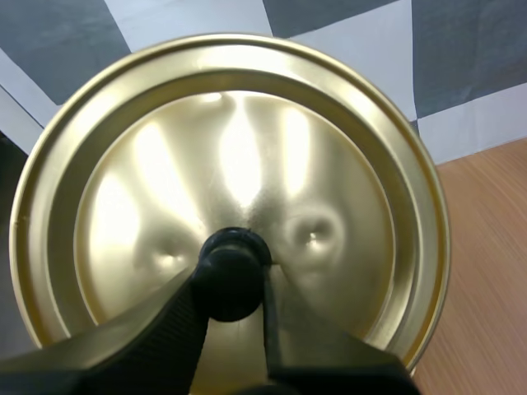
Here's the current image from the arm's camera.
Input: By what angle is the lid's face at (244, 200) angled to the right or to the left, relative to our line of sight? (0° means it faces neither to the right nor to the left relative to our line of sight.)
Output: 5 deg left.
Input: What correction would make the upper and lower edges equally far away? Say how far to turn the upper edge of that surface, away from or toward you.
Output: Turn it 2 deg away from me.
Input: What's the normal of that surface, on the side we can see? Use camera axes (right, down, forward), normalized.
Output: [-0.02, 0.02, -1.00]
